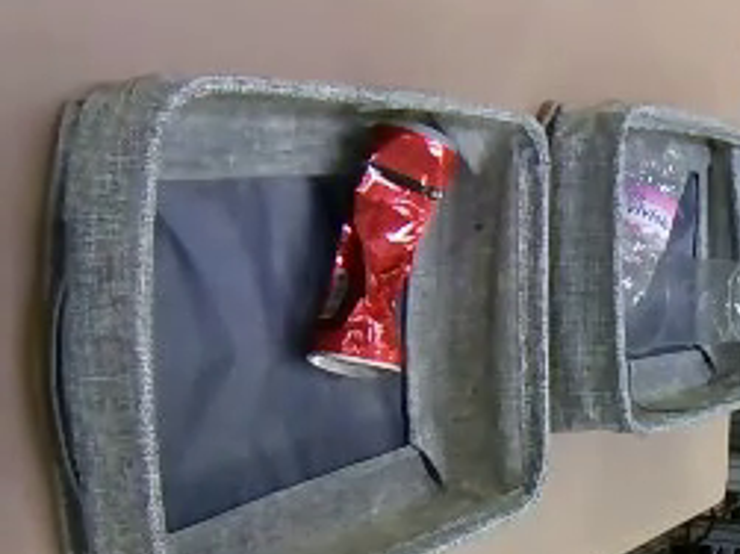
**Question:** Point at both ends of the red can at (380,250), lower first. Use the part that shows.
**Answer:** (344,375) and (423,126)

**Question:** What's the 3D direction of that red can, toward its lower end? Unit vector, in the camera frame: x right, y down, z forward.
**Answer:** x=-0.28, y=0.95, z=-0.15

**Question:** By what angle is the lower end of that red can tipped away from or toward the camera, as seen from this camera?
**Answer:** 10 degrees toward the camera

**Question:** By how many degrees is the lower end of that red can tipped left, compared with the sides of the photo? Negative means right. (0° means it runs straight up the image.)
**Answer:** 18

